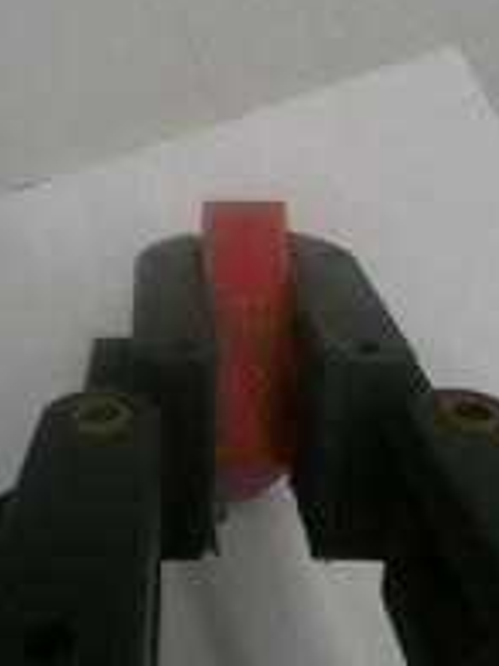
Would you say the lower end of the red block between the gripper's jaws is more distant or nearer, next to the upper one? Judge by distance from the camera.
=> Nearer
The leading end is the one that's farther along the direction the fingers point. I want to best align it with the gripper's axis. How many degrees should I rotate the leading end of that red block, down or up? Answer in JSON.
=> {"turn": "down", "degrees": 49}
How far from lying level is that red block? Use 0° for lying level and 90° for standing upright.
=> 0 deg
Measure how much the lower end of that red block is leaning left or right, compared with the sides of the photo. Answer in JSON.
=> {"direction": "right", "degrees": 2}
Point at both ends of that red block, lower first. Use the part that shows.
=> (257,500) and (247,201)
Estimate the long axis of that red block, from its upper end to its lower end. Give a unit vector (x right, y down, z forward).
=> [0.03, 0.95, -0.30]
